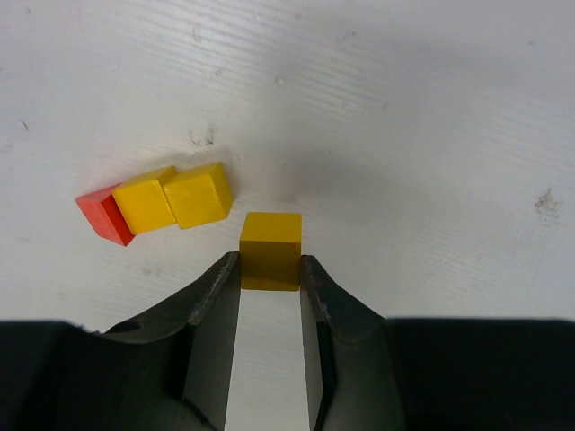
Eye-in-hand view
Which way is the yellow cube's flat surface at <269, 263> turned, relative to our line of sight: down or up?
Down.

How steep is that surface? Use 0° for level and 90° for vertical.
5°.

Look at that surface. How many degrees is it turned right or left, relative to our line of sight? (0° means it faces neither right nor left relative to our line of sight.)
7° left.

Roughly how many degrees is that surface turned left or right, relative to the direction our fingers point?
4° left.

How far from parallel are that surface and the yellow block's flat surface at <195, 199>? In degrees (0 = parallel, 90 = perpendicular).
6°.

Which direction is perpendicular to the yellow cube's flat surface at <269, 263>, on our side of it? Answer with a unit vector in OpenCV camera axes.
(-0.07, 0.40, -0.92)

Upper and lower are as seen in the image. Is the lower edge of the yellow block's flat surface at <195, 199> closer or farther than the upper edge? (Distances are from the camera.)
Farther.

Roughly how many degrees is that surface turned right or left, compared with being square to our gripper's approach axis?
2° right.

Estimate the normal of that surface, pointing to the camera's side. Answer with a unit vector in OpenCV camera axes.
(0.03, 0.38, -0.92)

